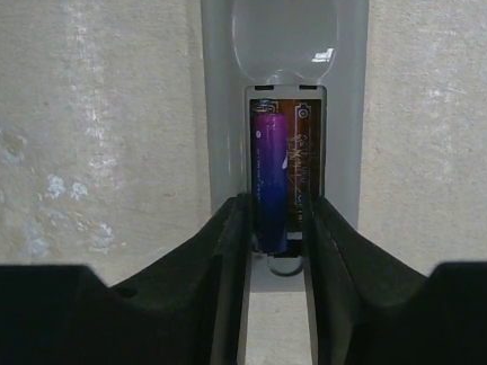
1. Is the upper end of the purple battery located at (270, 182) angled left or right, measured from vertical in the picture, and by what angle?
0 deg
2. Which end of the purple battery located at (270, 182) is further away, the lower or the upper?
The lower end
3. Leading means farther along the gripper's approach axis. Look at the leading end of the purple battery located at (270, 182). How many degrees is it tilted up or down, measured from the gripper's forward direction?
52 deg up
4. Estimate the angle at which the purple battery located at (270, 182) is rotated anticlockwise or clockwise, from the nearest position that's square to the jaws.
0 deg
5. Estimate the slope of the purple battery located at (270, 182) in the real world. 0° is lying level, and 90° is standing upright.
9 deg
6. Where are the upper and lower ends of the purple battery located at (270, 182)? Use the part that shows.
(270, 114) and (270, 253)
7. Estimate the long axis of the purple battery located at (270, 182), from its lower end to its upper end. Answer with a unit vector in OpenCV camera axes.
(-0.01, -0.95, -0.31)
